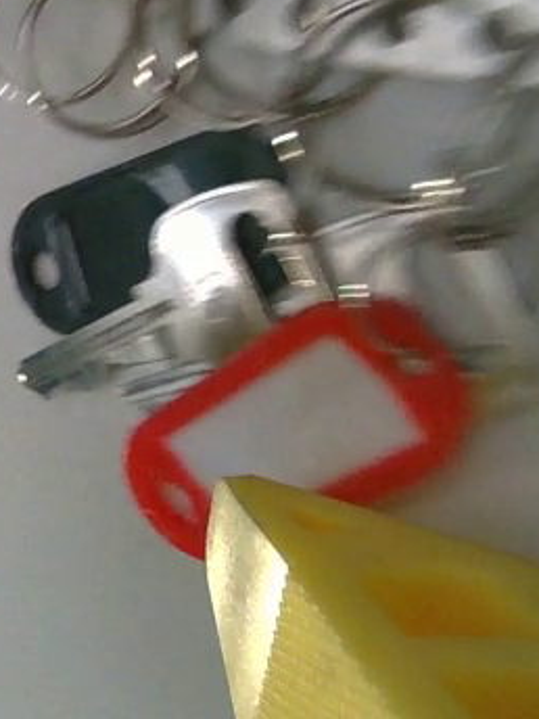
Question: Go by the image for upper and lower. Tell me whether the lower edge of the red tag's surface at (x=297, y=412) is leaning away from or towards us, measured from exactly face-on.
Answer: away

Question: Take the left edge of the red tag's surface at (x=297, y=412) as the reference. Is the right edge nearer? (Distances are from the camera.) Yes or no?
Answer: yes

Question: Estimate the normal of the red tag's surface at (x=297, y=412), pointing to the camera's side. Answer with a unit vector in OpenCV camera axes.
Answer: (-0.38, 0.38, -0.84)

